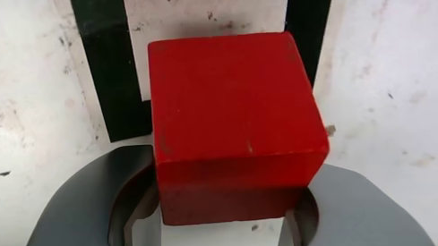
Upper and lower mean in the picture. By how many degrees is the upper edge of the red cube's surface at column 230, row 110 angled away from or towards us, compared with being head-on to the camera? 43° away.
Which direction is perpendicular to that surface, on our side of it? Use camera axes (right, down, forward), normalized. [0.08, -0.65, -0.75]
